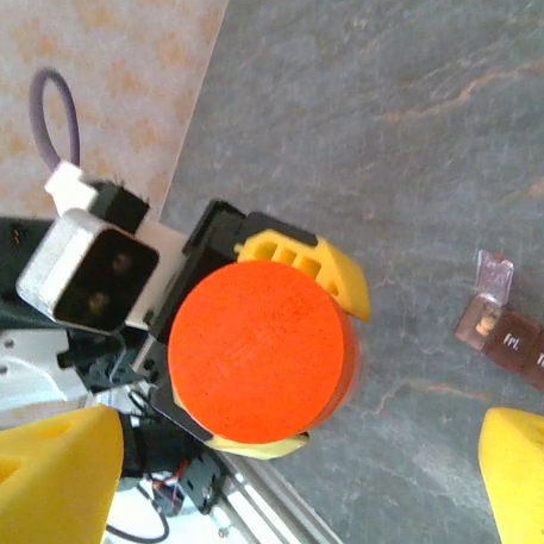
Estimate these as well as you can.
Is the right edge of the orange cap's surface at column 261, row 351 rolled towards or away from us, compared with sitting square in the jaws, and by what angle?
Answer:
towards us by 8°
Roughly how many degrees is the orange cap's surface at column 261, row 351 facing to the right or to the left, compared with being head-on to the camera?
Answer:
to the left by 13°
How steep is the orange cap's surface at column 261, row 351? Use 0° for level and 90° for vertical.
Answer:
35°
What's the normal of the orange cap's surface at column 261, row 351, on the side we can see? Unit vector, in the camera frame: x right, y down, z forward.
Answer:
x=-0.20, y=-0.20, z=-0.96
